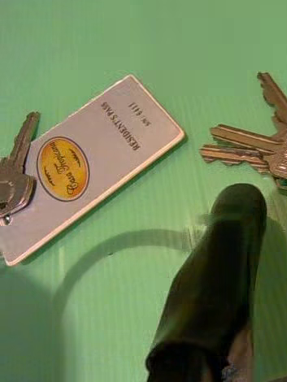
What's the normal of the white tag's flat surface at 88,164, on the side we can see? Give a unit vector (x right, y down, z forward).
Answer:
x=-0.45, y=-0.38, z=-0.81
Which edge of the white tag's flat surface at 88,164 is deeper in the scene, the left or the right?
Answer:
the left edge
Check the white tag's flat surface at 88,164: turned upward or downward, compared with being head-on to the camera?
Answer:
upward
